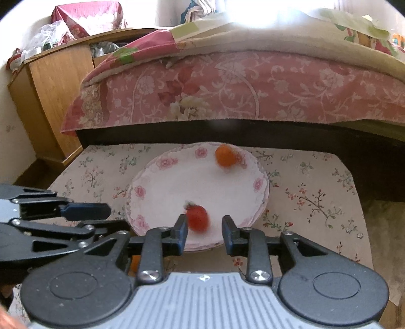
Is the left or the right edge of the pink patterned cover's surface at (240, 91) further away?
Left.
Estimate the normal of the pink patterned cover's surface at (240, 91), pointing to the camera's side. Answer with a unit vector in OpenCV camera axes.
(-0.35, 0.29, -0.89)
